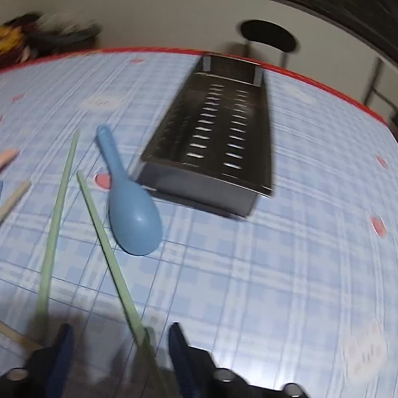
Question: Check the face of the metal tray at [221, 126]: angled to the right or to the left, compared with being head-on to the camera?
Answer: To the right

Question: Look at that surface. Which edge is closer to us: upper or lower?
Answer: The lower edge

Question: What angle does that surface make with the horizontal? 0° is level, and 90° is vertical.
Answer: 1 degree

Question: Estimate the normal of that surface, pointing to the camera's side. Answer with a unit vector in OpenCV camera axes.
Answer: (0.12, -0.61, -0.78)

